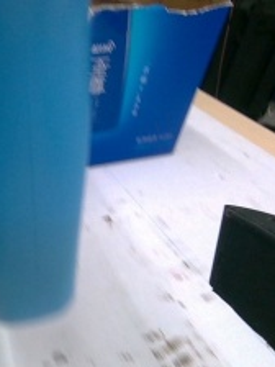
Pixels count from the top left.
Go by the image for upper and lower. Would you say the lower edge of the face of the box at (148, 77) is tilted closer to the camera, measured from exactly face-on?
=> No
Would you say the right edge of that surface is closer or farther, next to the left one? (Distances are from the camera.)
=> Farther
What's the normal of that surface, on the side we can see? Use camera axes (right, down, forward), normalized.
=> x=0.52, y=0.60, z=-0.61
